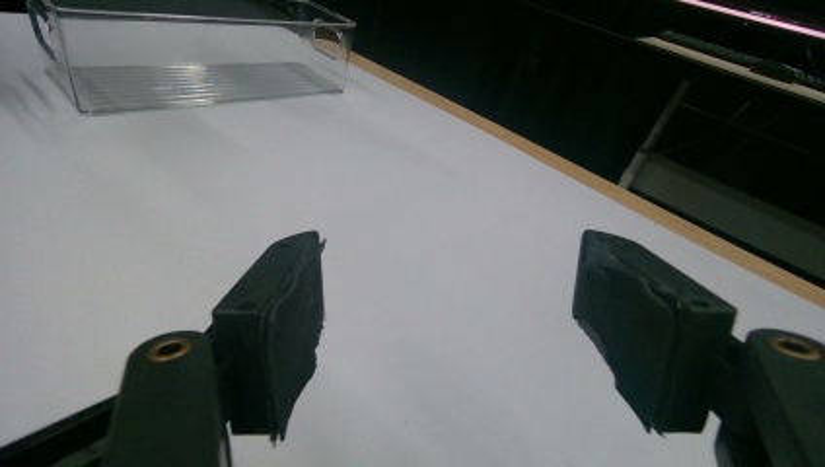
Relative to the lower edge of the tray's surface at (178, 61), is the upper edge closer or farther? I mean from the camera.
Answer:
Closer
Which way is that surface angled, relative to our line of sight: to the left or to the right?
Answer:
Right
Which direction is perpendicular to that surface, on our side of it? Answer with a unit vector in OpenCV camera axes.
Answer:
(0.64, 0.68, -0.35)
